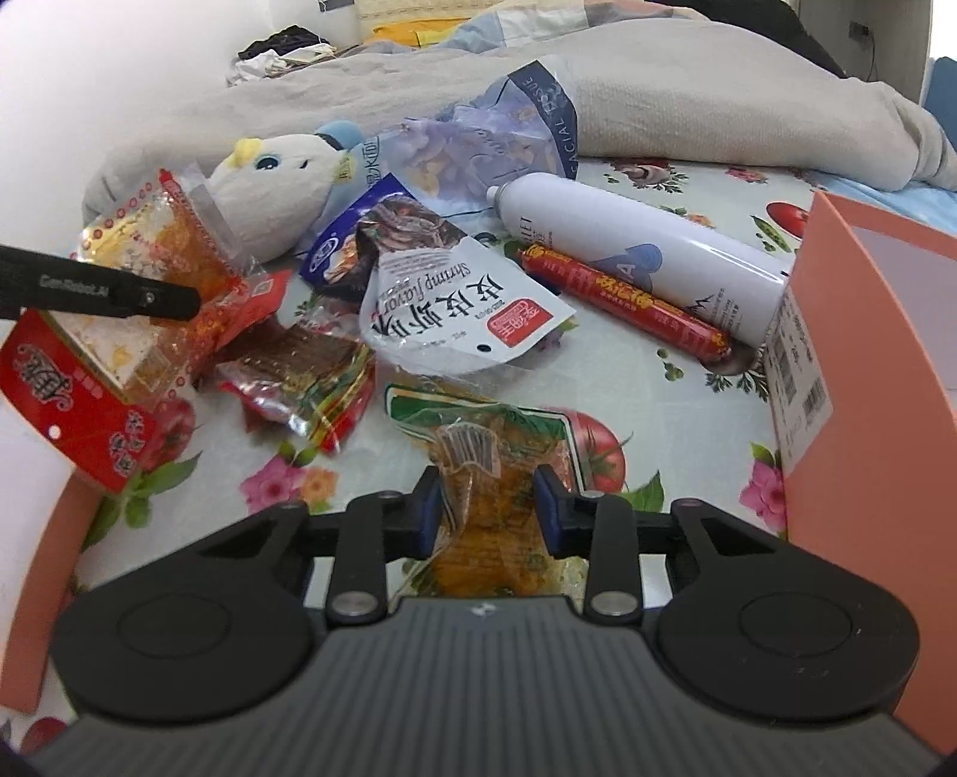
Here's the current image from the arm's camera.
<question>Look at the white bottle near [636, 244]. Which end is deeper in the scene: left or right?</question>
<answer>The left end.</answer>
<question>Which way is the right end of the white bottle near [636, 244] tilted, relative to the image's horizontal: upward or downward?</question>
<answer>Downward.</answer>
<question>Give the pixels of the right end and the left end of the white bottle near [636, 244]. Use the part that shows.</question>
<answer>[776, 314] and [489, 187]</answer>
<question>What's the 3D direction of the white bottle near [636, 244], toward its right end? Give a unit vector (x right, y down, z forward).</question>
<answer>x=0.72, y=0.50, z=-0.47</answer>
